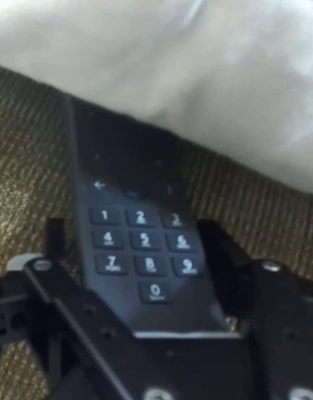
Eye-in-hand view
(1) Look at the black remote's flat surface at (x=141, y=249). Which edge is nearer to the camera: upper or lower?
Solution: lower
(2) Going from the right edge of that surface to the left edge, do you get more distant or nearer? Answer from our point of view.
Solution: nearer
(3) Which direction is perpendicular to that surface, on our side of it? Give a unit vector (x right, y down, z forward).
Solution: x=0.33, y=-0.54, z=-0.78
